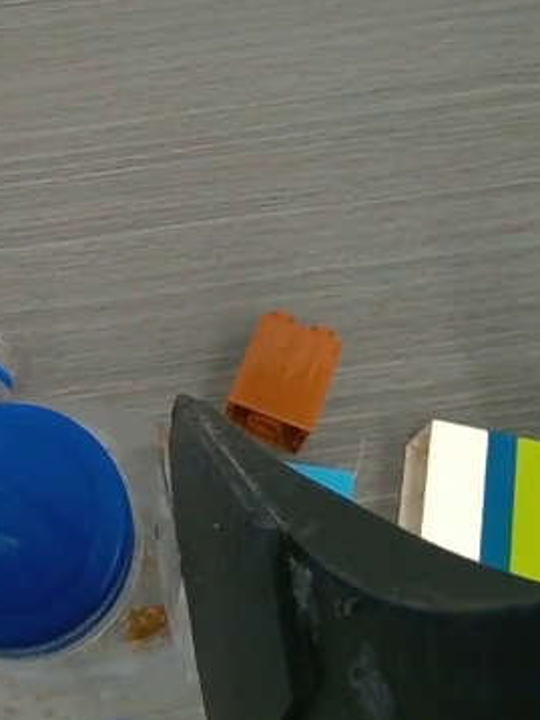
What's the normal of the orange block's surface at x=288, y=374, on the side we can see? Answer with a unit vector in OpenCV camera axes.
(0.16, -0.38, -0.91)

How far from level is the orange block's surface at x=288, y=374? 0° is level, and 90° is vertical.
1°.

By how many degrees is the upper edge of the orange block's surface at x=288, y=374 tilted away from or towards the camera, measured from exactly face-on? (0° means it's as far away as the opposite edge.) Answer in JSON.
{"direction": "away", "degrees": 22}

